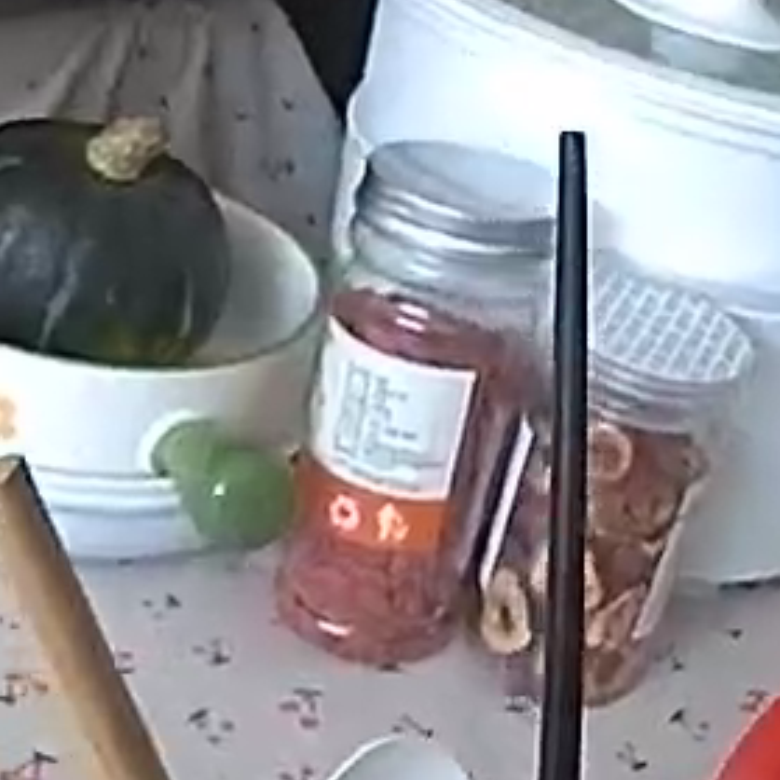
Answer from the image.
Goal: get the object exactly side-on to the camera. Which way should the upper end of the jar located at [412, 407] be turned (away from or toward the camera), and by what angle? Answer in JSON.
{"turn": "away", "degrees": 24}
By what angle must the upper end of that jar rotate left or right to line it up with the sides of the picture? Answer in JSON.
{"turn": "left", "degrees": 11}
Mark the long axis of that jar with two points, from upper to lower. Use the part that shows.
[462, 149] and [362, 664]
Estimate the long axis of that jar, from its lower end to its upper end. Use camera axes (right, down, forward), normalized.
(0.17, -0.90, -0.40)
